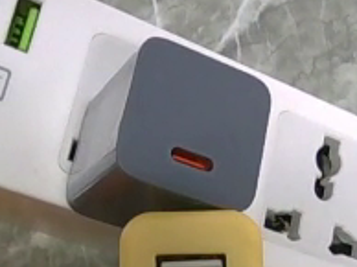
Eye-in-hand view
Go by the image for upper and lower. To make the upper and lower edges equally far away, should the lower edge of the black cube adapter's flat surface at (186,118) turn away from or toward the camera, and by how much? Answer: Turn it away from the camera by 18°
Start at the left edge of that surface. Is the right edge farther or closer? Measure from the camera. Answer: Farther
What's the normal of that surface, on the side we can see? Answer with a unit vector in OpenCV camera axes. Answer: (0.40, -0.27, -0.88)
